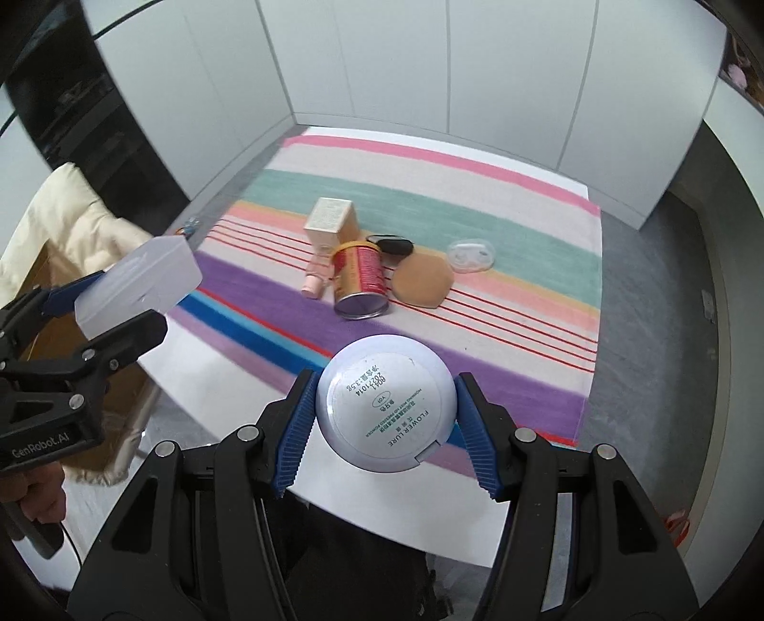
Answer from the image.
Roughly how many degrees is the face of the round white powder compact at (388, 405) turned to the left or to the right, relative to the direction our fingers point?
Left by 4 degrees.

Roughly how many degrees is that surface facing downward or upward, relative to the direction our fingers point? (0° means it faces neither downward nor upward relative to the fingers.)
Up by 35 degrees.

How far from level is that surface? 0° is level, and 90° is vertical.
8 degrees.

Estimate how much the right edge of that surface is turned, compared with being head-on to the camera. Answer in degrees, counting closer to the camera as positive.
2

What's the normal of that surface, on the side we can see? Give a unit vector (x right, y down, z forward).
x=-0.06, y=-0.31, z=-0.95

